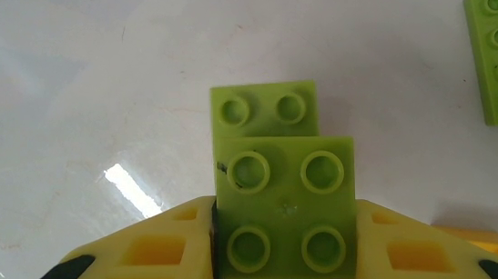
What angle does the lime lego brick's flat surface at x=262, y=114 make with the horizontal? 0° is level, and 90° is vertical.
1 degree
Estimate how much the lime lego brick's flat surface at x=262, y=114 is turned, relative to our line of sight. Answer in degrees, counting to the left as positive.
8
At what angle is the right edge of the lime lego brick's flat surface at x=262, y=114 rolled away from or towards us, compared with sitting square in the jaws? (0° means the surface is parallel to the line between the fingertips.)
towards us by 5 degrees
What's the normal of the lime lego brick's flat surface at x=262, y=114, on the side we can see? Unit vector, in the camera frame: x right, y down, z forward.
x=-0.17, y=0.06, z=-0.98
